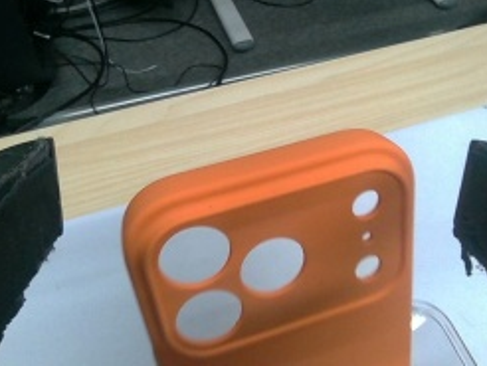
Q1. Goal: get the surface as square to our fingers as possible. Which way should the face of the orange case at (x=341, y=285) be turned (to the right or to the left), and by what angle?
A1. Turn it 12 deg left

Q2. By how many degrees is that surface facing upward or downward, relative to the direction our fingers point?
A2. 3 deg down

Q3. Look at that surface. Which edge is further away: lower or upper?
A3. Lower

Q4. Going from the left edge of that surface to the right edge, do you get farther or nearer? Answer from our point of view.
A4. Farther

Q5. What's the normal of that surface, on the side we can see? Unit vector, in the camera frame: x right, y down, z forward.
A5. x=0.26, y=0.46, z=-0.85

